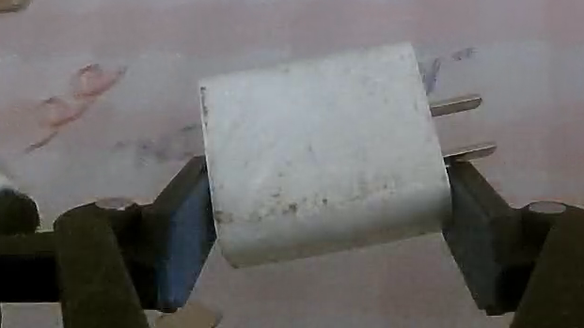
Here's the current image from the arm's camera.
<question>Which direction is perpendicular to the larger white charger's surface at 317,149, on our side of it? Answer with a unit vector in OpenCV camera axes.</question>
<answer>[-0.12, -0.40, -0.91]</answer>
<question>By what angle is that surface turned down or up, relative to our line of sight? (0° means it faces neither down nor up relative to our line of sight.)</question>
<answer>up by 25°</answer>
